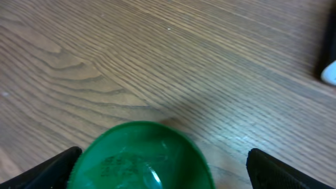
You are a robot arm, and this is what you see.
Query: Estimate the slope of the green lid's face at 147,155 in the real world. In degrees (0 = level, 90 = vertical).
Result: 1 degree
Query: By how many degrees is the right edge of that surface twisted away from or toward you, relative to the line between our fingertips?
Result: 7 degrees toward me
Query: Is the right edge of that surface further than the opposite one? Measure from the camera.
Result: no
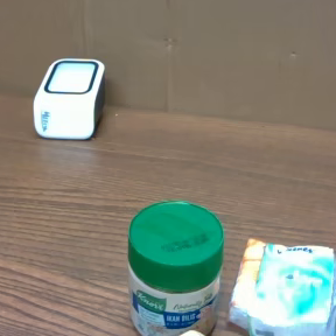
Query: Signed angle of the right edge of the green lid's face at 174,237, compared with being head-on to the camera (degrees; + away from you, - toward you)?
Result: 4
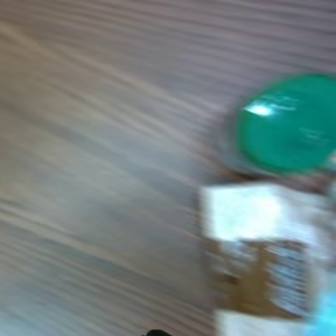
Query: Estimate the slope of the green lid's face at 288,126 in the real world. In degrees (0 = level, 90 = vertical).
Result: 8 degrees
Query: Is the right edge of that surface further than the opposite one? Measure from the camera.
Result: yes
